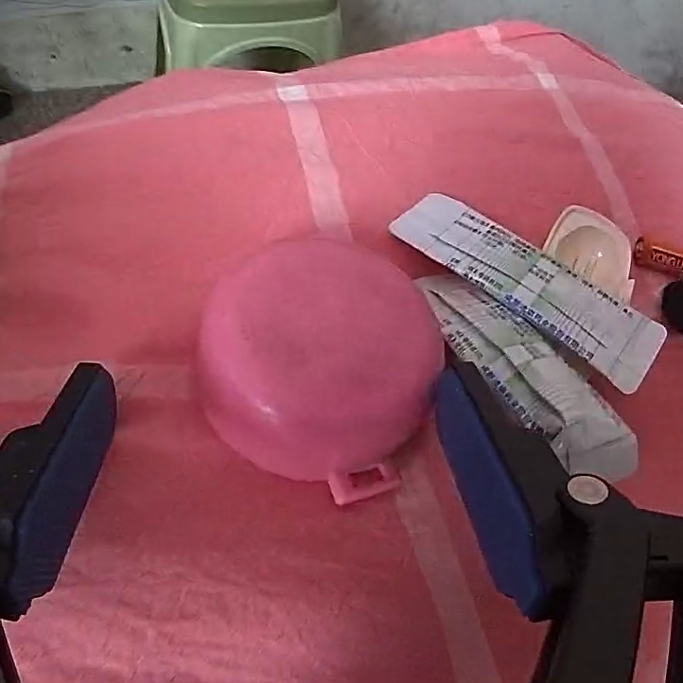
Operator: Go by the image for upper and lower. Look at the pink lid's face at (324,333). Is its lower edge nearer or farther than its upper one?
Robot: Nearer.
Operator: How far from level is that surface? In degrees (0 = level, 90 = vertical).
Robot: 8°.
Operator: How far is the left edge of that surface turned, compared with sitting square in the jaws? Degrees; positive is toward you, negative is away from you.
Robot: 5
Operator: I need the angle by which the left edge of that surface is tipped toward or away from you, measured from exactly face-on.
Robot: 11° toward.
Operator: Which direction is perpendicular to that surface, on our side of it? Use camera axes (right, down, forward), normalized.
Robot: (0.20, -0.47, -0.86)
